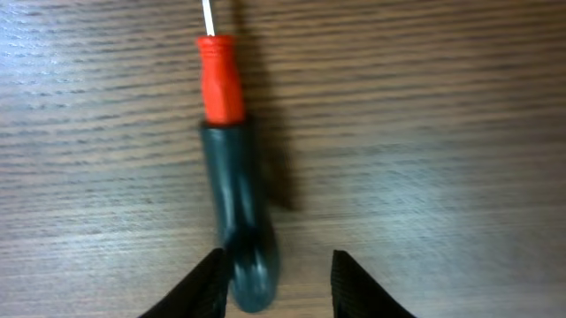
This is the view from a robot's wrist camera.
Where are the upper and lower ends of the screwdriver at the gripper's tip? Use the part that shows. column 204, row 0 and column 261, row 310
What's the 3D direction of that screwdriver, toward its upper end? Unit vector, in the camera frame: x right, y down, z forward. (-0.12, -0.95, -0.29)
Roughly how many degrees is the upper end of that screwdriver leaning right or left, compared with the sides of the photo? 10° left.
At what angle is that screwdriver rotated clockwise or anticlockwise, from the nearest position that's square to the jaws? 8° anticlockwise.
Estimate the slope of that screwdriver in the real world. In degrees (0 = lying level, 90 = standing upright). 6°.
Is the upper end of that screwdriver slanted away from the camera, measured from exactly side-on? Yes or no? No.
